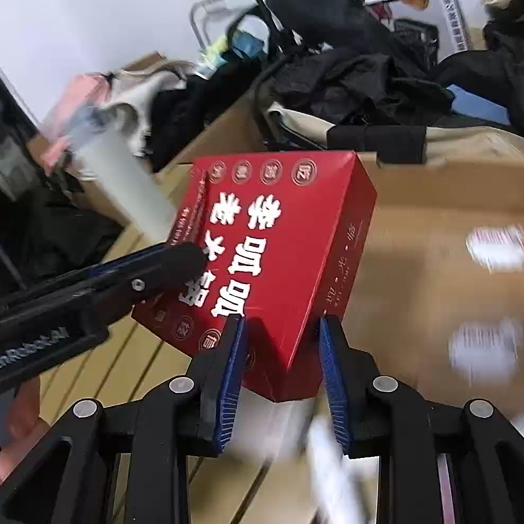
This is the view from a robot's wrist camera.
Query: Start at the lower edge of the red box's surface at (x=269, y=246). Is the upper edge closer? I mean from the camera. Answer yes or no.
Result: No.
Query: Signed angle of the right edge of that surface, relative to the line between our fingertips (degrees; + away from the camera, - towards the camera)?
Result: -31
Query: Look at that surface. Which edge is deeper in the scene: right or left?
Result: The left edge.
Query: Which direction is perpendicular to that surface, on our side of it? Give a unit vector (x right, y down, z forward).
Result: [-0.57, -0.27, -0.78]
